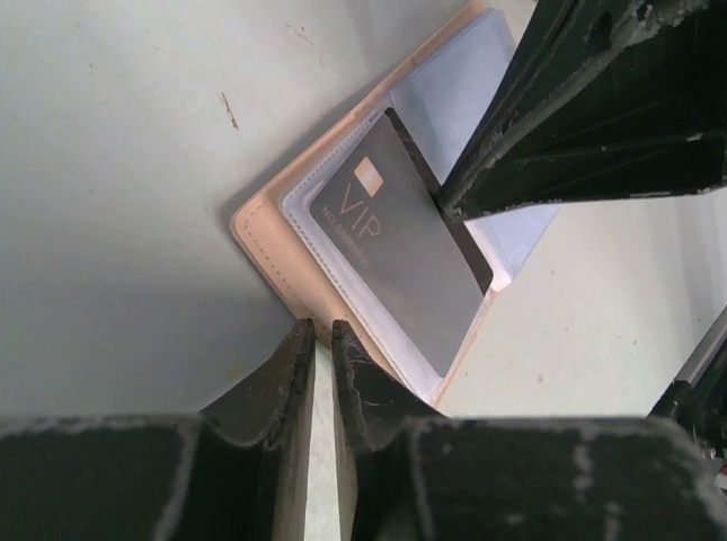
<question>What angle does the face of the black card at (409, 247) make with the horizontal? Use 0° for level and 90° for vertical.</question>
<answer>2°</answer>
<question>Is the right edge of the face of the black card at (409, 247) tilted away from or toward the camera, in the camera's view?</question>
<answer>Away from the camera</answer>
